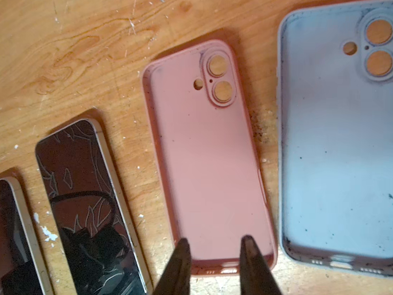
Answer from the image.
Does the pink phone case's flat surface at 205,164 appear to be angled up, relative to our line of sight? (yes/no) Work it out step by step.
Normal (right, down, forward): (-0.36, 0.15, -0.92)
Result: no
